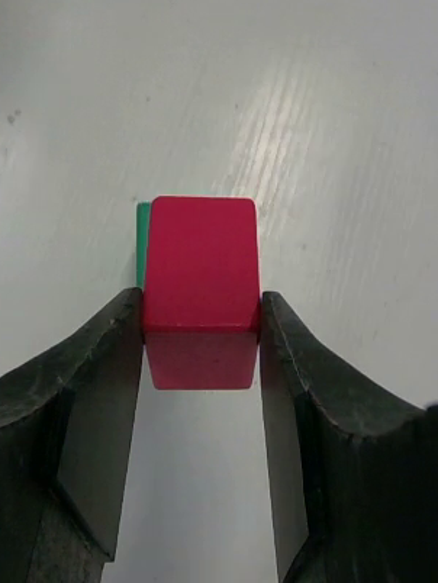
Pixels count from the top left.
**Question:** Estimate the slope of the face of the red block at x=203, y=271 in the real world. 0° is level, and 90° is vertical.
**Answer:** 25°.

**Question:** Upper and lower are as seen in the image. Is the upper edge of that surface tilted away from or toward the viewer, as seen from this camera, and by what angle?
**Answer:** Away from the viewer by 30°.

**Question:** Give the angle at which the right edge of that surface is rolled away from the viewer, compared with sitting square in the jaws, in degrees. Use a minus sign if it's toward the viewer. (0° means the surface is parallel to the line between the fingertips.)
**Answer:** 4

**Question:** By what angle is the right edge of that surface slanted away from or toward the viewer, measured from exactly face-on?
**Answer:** Away from the viewer by 2°.

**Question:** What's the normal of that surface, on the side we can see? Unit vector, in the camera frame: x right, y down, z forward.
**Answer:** (0.06, -0.46, -0.88)

